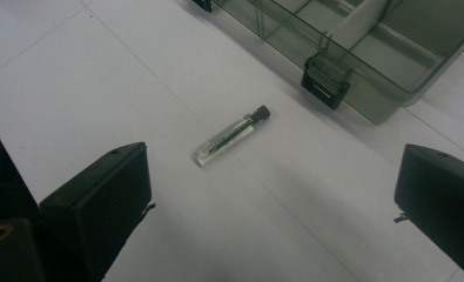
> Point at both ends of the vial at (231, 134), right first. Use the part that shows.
(268, 109) and (195, 160)
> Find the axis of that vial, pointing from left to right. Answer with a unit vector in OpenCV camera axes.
[0.82, -0.57, 0.00]
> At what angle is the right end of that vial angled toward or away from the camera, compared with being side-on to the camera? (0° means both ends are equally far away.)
1 degree away
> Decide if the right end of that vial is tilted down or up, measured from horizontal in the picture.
up
